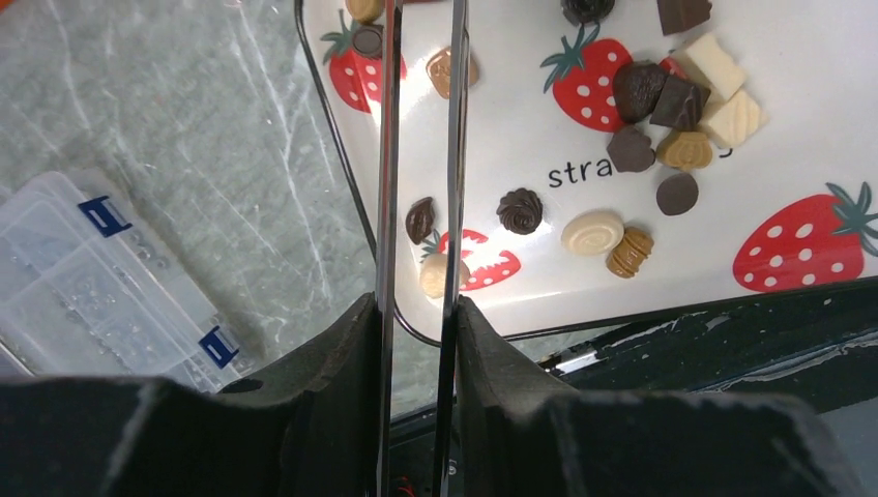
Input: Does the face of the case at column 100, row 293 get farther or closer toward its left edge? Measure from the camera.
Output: farther
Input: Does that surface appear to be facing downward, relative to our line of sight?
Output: yes
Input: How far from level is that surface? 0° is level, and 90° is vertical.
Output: 3 degrees
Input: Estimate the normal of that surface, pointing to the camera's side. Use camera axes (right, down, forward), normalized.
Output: (-0.18, 0.41, -0.89)
